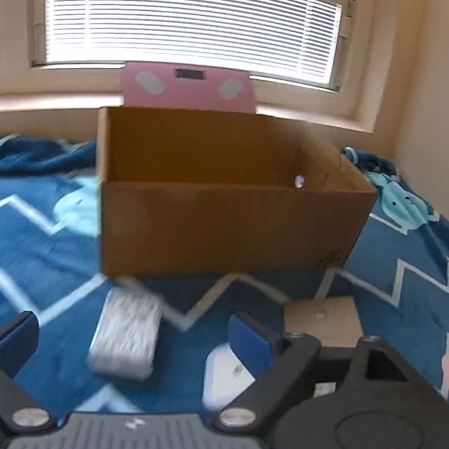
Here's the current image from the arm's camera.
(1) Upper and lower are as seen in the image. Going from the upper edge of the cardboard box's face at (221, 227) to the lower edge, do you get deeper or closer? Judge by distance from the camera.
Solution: deeper
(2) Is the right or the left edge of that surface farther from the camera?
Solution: right
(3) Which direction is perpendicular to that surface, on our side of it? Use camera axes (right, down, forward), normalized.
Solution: (0.25, 0.64, -0.72)
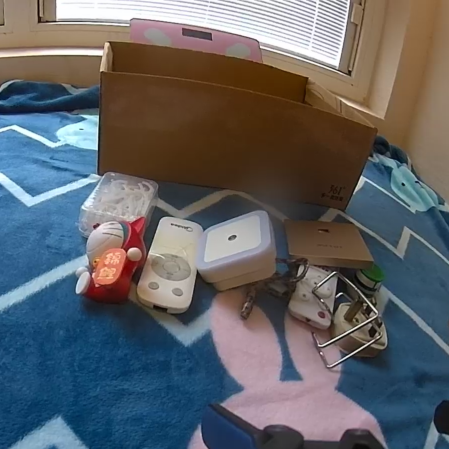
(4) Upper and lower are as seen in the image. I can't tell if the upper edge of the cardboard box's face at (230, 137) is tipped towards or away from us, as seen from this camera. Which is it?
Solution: towards
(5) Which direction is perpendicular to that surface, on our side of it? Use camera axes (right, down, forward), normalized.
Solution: (0.18, 0.62, -0.76)
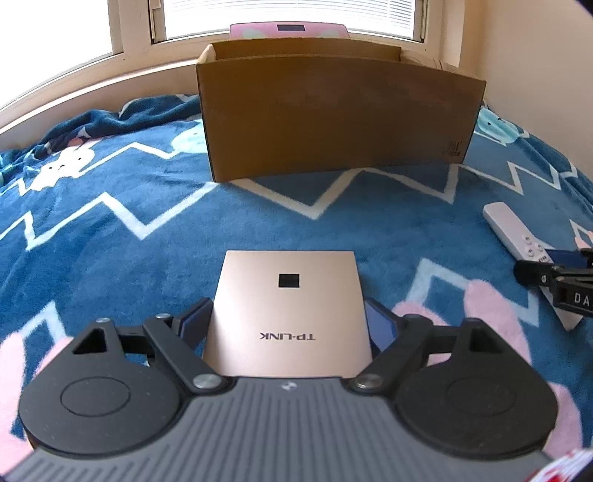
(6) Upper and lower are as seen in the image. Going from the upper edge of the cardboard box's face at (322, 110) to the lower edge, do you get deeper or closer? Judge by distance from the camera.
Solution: deeper
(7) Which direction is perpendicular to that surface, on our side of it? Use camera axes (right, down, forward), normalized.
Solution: (0.22, 0.72, -0.66)
